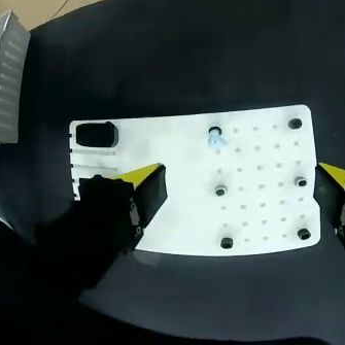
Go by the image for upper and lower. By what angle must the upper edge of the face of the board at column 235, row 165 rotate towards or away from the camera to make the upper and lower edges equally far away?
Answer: turn it 5° away from the camera
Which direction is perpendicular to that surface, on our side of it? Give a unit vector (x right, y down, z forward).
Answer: [-0.33, 0.12, -0.94]
